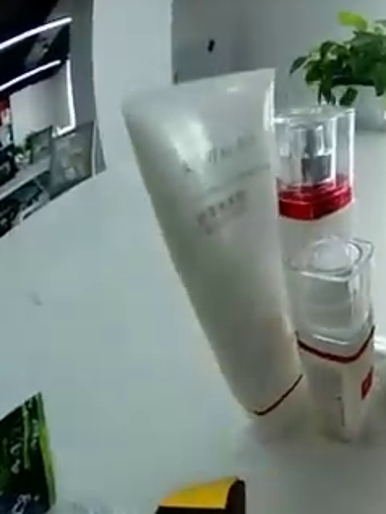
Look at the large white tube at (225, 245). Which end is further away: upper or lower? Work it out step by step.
Ends: upper (202, 77); lower (274, 410)
Axis, lower to upper (right, down, forward): x=-0.28, y=-0.86, z=-0.42
Result: the lower end
